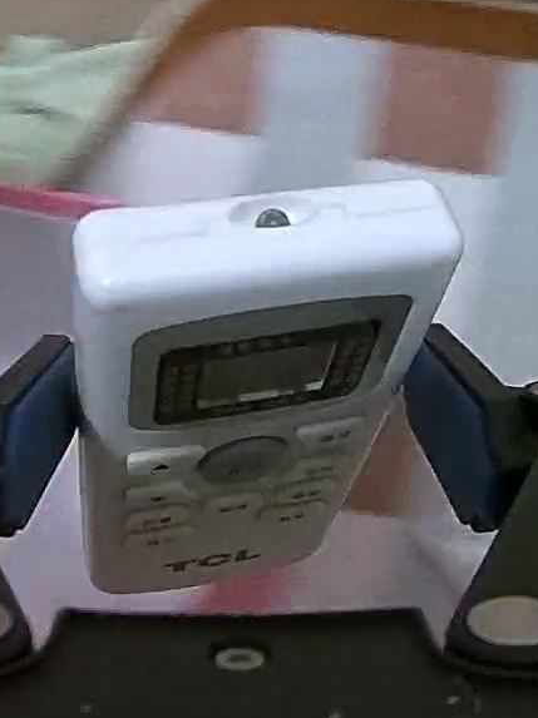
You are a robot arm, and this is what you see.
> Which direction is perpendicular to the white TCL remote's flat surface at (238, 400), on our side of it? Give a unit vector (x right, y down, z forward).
(0.21, 0.78, -0.59)
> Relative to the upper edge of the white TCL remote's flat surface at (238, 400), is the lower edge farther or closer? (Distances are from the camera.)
Farther
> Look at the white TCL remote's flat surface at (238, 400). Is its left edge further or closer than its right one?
Closer
